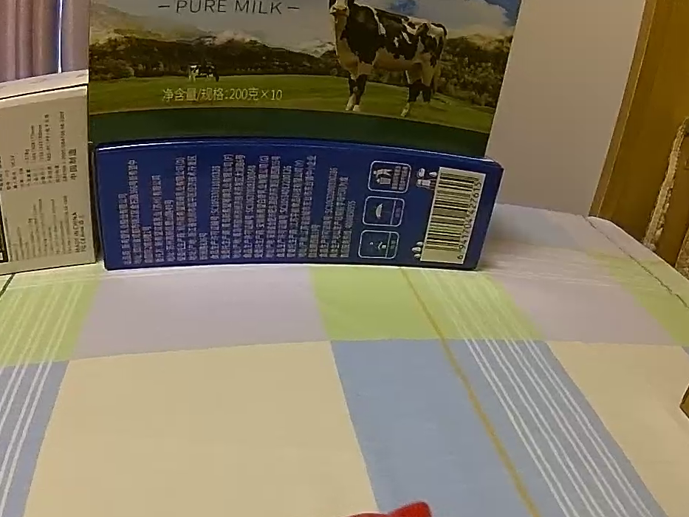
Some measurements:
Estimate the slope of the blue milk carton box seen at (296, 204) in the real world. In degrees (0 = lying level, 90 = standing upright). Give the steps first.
Ends: left (95, 213); right (498, 219)
Axis, right to left (right, down, forward): (-0.97, -0.02, -0.24)
Up: (0.13, -0.90, -0.41)
Result: 1°
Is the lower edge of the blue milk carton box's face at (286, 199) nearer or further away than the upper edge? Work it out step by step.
Normal (right, down, forward): (0.21, 0.39, -0.90)
Result: further away
